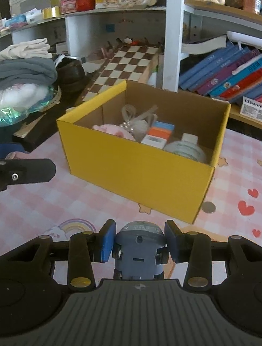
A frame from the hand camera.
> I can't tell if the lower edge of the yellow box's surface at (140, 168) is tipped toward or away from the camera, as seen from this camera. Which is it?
Away
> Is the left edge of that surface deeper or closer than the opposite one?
Deeper
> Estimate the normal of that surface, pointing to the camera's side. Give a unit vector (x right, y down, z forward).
(-0.48, 0.62, -0.63)
